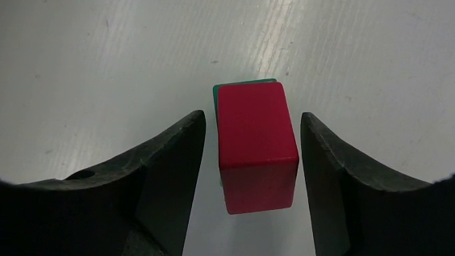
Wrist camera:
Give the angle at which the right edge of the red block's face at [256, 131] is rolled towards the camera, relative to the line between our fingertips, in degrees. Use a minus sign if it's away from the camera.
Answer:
-2
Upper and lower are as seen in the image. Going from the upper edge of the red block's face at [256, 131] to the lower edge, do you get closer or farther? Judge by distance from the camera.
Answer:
closer
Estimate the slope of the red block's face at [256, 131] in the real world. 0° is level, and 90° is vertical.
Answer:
39 degrees
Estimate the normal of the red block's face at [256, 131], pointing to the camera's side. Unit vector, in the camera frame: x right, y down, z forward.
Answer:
x=-0.05, y=-0.52, z=-0.85
